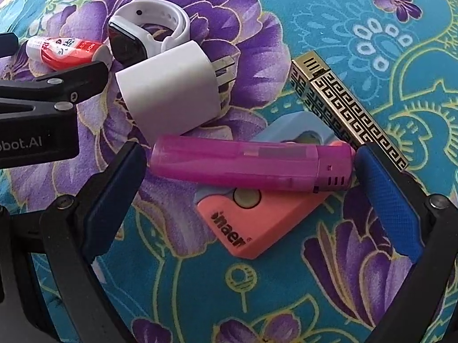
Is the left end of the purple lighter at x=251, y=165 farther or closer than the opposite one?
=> Farther.
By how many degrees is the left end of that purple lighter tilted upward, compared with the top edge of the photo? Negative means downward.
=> 6
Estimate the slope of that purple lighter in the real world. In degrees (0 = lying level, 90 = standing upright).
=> 7°.
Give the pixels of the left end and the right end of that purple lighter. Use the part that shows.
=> x=150, y=151 and x=353, y=171
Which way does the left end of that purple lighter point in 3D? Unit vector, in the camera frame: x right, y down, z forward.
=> [-0.97, -0.12, 0.20]
